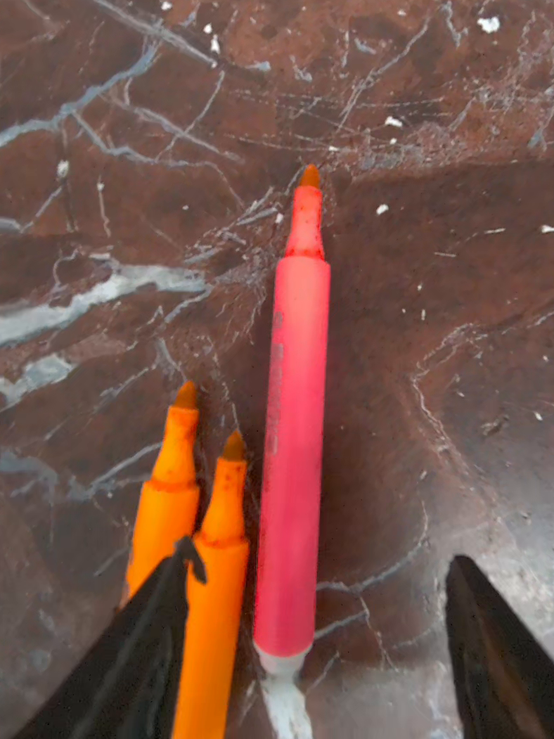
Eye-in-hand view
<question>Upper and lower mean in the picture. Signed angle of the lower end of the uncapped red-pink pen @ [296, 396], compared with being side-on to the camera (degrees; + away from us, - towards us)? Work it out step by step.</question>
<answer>Ends: lower [282, 665]; upper [309, 166]
Axis, upper to lower (right, down, forward): x=-0.06, y=1.00, z=0.00
Result: 4</answer>
